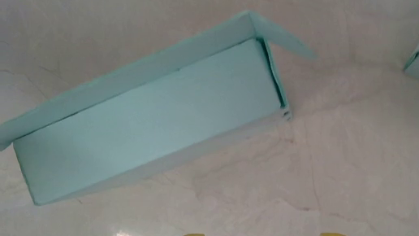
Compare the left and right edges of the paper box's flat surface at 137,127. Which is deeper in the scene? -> left
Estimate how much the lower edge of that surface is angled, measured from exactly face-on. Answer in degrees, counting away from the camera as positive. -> 2
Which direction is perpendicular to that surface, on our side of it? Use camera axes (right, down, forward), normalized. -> [-0.22, 0.00, -0.98]
